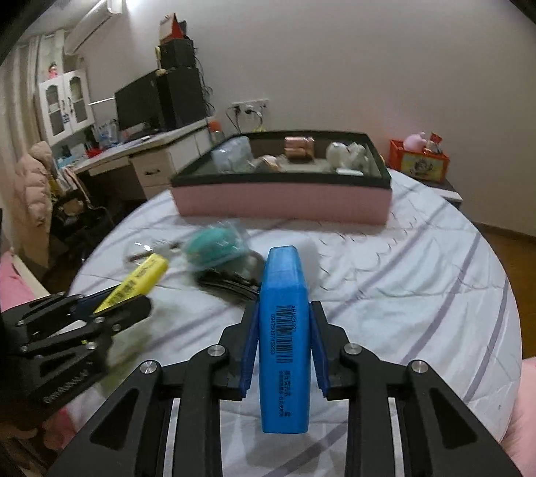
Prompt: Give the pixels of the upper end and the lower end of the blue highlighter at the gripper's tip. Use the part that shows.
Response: 281,246 and 286,434

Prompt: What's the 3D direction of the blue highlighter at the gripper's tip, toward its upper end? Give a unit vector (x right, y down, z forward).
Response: [0.01, -0.83, 0.55]

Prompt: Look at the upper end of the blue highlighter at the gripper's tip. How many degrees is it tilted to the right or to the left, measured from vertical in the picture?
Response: 1 degree left

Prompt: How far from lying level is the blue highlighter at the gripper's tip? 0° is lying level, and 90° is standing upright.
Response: 18 degrees

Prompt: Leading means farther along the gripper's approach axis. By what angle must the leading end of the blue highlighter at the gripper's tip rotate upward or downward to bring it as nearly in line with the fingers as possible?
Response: turn it 45 degrees down

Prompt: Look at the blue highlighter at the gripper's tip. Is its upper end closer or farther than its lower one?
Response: farther

